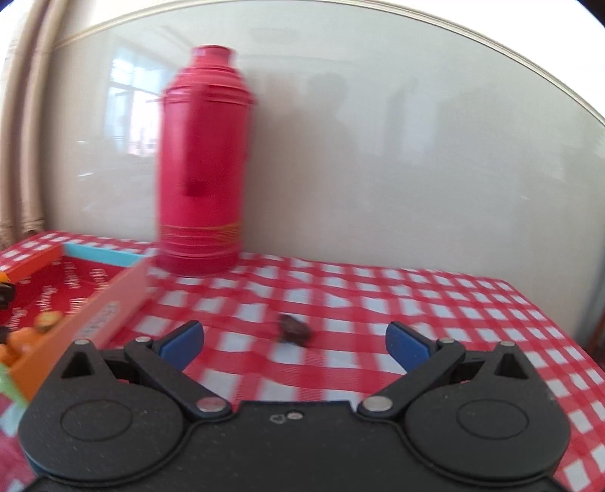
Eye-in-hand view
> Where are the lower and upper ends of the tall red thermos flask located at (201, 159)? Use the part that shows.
(196, 276) and (218, 45)
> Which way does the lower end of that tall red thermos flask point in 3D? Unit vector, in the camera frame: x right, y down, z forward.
x=-0.15, y=0.93, z=0.32
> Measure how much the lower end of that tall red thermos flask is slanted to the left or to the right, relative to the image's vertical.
5° left
